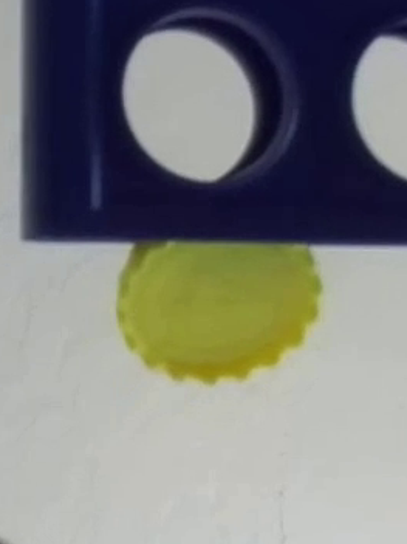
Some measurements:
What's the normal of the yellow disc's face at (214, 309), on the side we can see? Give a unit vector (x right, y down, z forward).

[0.20, 0.52, -0.83]

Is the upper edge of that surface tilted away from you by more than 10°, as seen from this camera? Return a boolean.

False

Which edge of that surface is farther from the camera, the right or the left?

Right.

